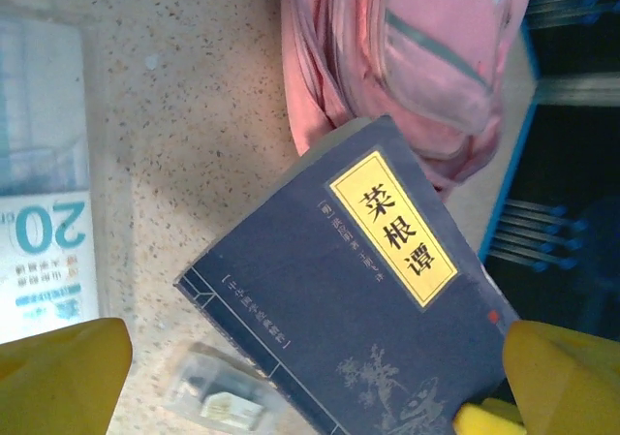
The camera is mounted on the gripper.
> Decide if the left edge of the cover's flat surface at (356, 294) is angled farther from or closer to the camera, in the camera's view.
Closer
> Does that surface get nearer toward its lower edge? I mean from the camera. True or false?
False
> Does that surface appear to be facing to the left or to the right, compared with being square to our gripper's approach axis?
Right
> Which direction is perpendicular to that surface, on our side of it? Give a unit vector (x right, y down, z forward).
x=0.32, y=0.15, z=-0.94
